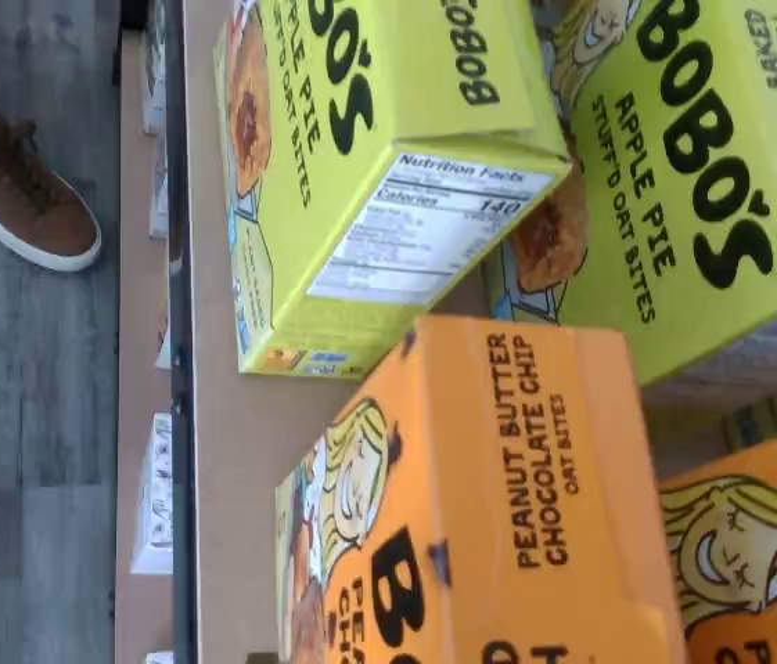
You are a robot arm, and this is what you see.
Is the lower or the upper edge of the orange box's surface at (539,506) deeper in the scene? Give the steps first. Normal (right, down, forward): (0.27, -0.45, -0.85)
Result: The upper edge
